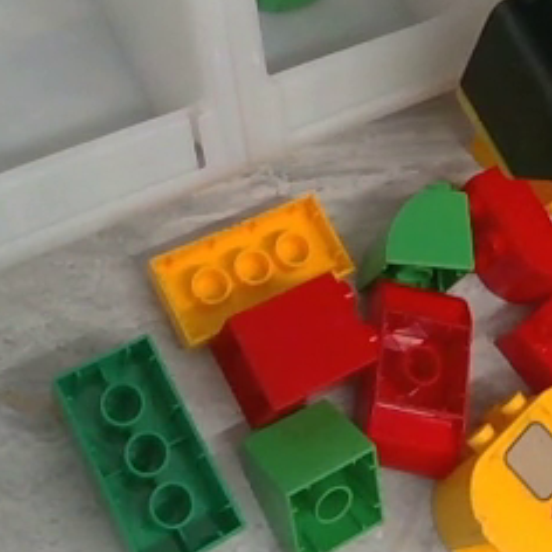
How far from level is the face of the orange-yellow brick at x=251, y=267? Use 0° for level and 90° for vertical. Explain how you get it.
Normal (right, down, forward): [0.21, -0.34, -0.92]
Up: [0.23, -0.33, -0.92]
Result: 1°
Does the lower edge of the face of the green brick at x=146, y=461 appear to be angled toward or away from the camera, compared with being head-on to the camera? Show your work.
Normal (right, down, forward): [0.20, -0.32, -0.92]
Result: toward
